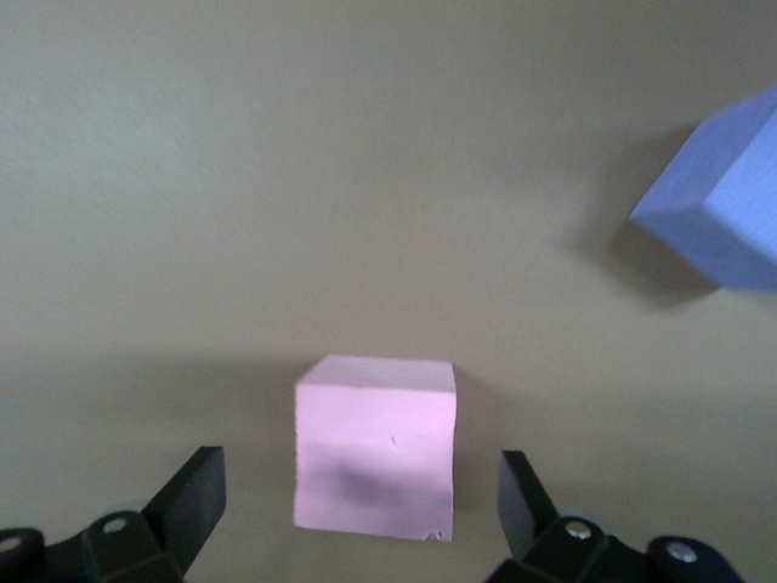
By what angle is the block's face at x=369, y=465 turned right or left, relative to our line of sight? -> 9 deg left.
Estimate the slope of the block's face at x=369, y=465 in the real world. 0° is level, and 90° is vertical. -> 3 deg.
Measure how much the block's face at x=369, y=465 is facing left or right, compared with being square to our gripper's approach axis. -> 6 deg left.
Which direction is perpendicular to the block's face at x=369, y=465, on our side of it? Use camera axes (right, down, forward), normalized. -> x=-0.11, y=0.01, z=-0.99
